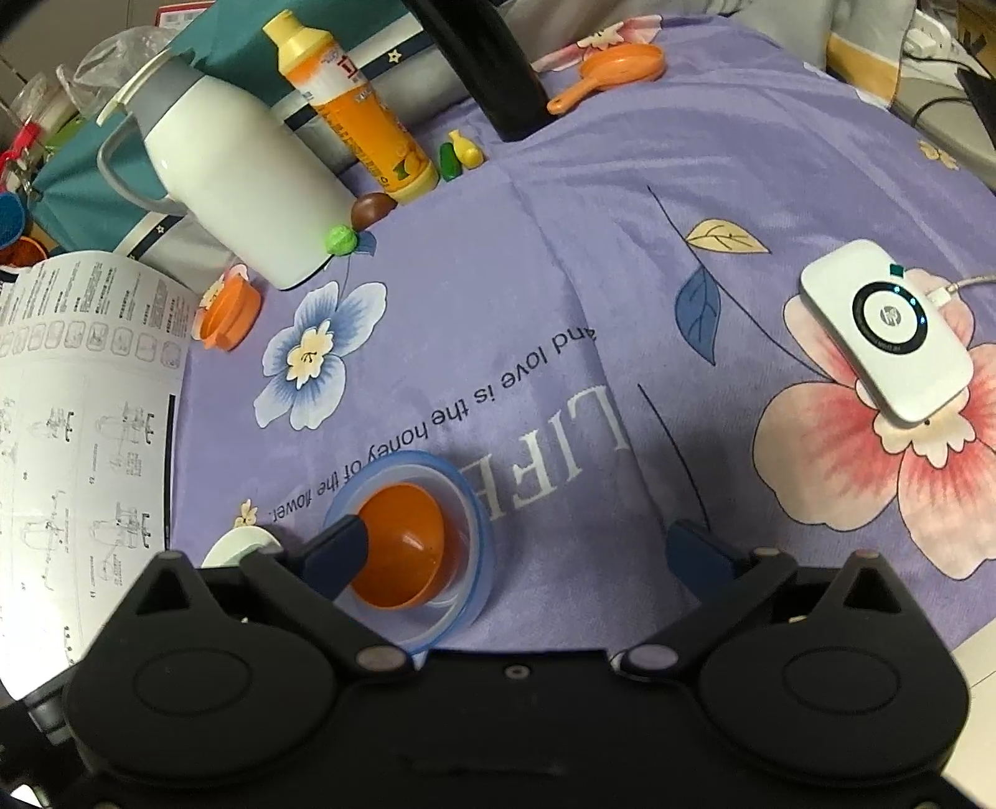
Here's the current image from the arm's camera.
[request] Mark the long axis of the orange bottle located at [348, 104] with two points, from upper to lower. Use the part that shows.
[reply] [272, 18] and [425, 194]
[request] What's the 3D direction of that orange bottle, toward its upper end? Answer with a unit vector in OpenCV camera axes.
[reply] [-0.48, -0.45, -0.76]
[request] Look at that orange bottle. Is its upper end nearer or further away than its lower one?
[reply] Nearer.
